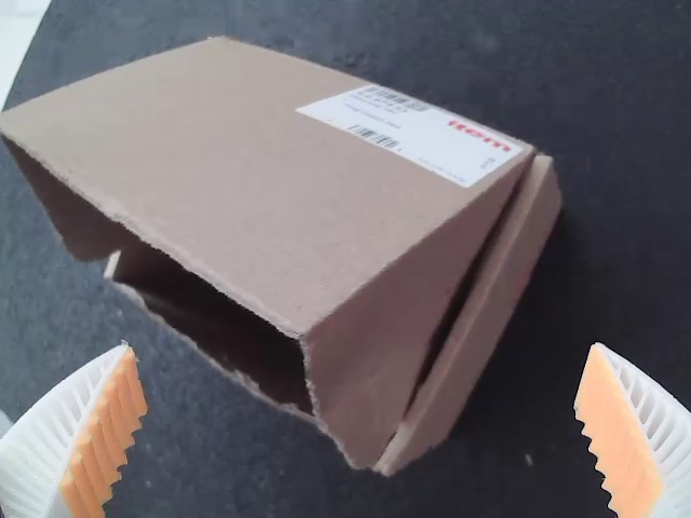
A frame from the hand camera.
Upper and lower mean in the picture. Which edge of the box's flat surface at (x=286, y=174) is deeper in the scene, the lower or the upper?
Upper
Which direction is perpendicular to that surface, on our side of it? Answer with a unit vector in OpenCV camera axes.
x=0.08, y=-0.77, z=-0.64
